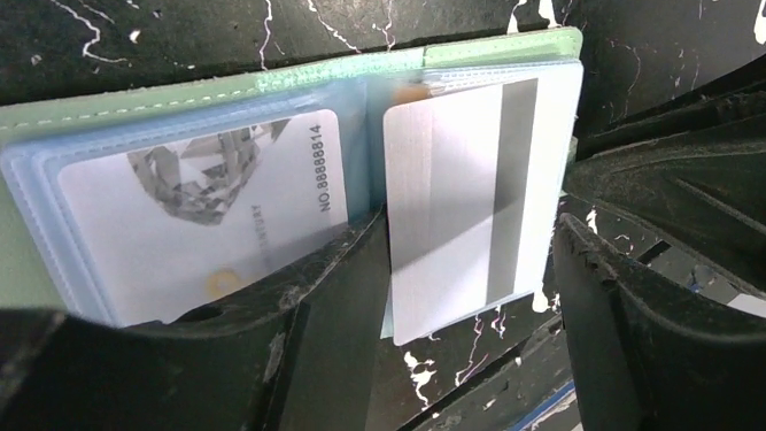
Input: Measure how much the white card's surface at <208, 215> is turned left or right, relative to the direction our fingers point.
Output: 33 deg right.
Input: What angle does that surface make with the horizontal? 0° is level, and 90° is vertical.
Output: 4 deg.
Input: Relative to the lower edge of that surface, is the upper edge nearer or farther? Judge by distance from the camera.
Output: Nearer.
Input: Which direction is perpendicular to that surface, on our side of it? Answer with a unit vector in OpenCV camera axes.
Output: x=0.38, y=0.51, z=-0.77
